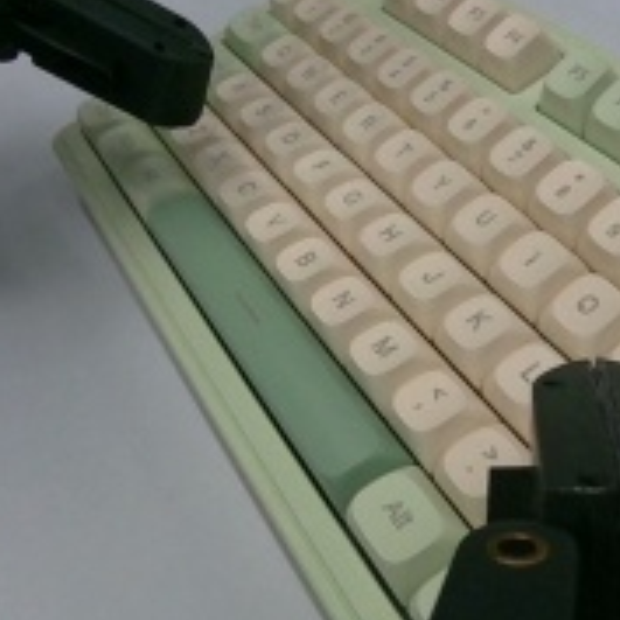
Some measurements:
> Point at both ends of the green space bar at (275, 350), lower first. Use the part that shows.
(377, 489) and (164, 198)
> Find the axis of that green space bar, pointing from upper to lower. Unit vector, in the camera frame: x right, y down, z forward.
(0.42, 0.53, -0.73)
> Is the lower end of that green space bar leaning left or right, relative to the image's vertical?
Right
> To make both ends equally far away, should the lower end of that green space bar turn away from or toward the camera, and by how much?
Turn it 49° away from the camera
